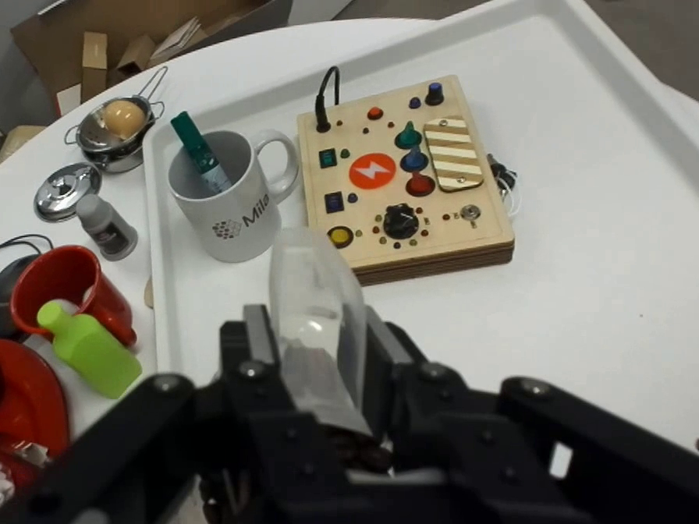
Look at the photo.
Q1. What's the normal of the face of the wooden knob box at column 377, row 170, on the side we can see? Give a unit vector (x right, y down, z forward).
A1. [-0.14, -0.55, -0.82]

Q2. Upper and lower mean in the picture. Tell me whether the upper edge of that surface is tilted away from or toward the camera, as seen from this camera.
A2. Away from the camera

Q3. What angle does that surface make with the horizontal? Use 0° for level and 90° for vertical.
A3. 1 deg

